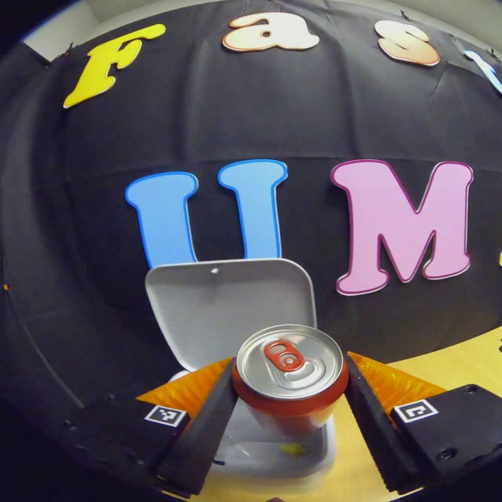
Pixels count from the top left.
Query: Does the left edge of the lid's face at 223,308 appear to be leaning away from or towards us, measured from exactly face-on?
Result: Away from us
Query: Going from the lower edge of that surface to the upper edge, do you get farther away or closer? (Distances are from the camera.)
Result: Closer
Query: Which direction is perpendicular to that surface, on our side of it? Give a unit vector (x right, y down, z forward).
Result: x=-0.11, y=0.32, z=-0.94
